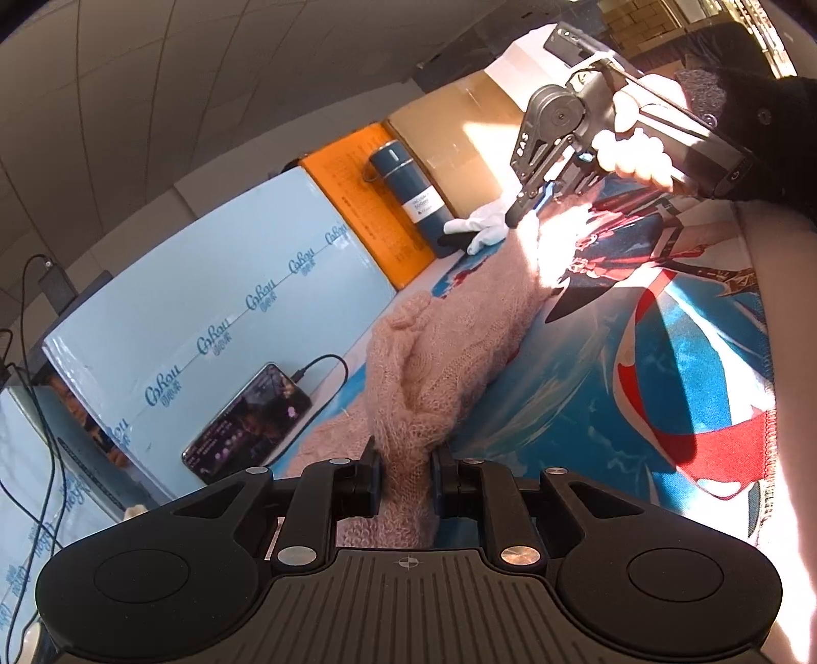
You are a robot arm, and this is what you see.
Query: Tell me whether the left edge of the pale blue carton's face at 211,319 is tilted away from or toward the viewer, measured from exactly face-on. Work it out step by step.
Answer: Normal (right, down, forward): (0.67, -0.27, -0.70)
Result: Toward
